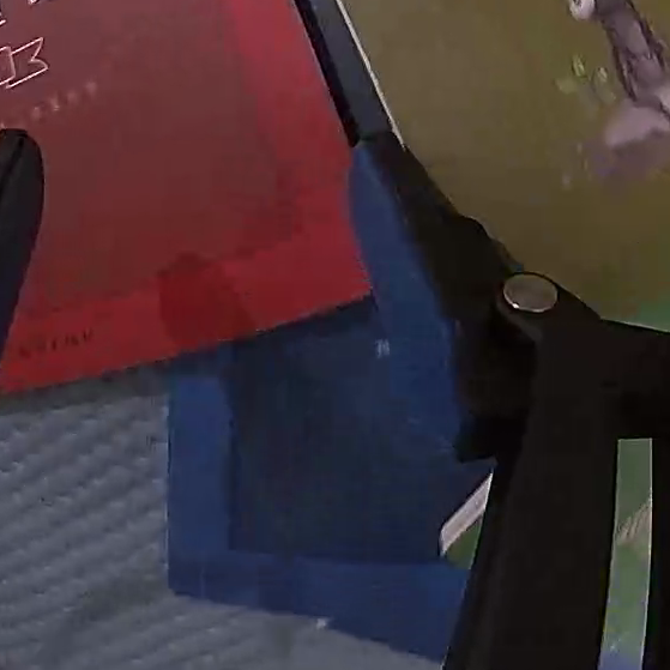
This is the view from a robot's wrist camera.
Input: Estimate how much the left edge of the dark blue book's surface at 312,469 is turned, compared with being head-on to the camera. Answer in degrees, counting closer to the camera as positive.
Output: -20
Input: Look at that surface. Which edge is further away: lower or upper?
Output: Lower.
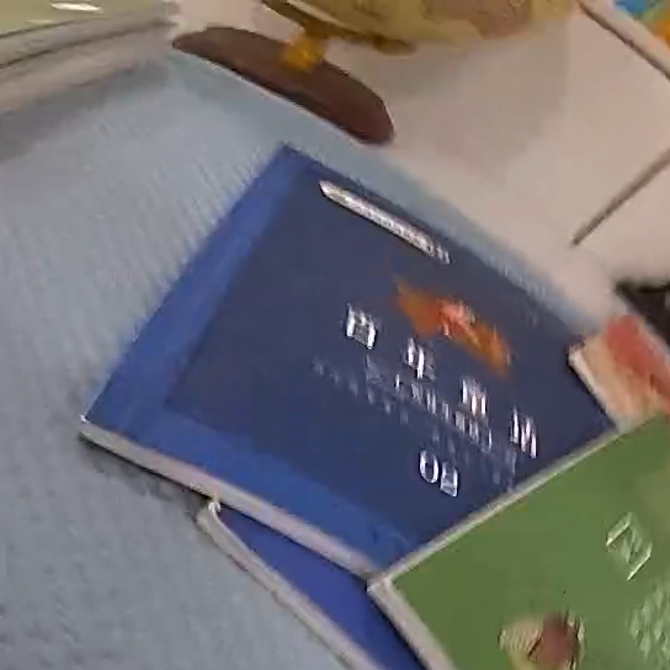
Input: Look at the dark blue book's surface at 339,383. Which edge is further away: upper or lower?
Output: Upper.
